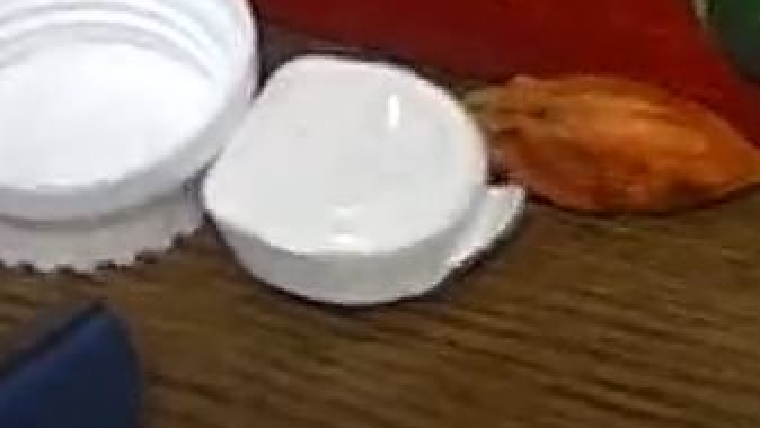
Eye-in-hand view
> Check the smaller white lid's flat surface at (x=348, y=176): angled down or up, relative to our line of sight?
up
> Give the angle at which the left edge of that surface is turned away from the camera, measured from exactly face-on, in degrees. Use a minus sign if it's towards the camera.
5
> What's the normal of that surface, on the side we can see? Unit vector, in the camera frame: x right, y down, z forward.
x=-0.05, y=-0.62, z=-0.78
